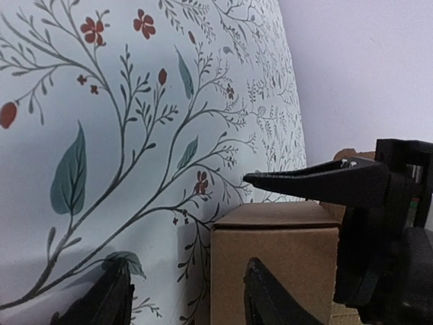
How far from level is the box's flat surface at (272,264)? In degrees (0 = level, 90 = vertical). 77°
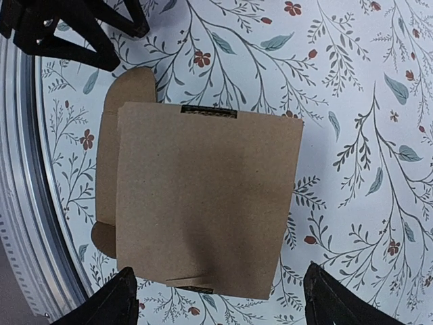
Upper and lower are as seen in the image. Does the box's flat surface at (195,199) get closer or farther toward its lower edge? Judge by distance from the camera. farther
